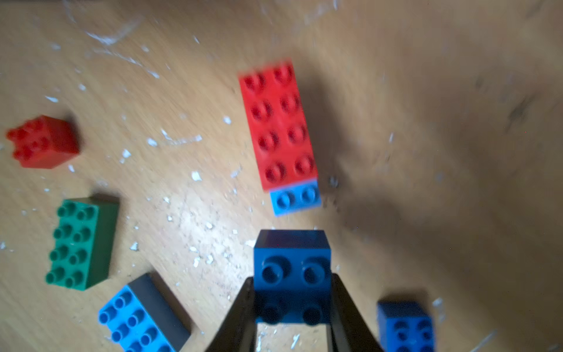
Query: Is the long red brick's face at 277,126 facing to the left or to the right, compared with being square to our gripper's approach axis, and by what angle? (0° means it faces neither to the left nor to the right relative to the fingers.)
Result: 3° to the left
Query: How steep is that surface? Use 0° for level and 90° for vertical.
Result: 2°
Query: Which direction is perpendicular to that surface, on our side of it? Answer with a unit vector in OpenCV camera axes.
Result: (-0.05, -0.05, -1.00)
